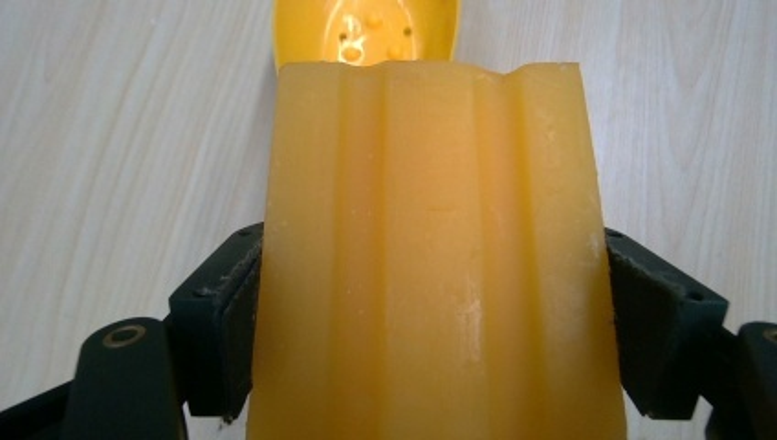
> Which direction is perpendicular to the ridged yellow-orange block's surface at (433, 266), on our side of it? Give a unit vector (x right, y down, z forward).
(-0.03, -0.19, -0.98)
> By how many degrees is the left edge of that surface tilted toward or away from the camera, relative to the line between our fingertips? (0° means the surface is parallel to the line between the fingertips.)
2° away from the camera
